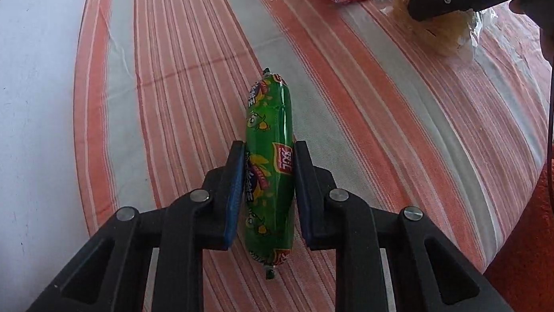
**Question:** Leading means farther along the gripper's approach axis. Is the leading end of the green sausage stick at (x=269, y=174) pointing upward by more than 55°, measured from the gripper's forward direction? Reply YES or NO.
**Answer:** NO

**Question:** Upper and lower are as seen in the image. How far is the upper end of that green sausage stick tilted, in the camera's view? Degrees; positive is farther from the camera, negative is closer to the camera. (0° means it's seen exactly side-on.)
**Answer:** 10

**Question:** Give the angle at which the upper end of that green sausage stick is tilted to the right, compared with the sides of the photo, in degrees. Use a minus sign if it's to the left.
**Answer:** -1

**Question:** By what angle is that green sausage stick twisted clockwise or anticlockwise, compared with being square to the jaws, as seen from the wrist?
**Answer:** 2° anticlockwise

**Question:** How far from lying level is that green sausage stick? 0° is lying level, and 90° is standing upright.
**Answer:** 4°

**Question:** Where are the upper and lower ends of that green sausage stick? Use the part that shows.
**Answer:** (x=266, y=68) and (x=271, y=279)

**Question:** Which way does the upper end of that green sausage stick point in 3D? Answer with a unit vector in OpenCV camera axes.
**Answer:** [-0.04, -0.98, 0.22]

